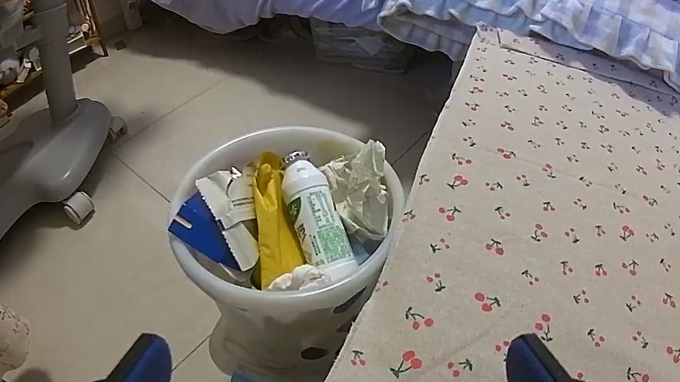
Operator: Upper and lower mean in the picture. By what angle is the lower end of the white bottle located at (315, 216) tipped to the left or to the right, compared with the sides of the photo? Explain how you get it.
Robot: Ends: lower (339, 279); upper (291, 154)
Result: right by 21 degrees
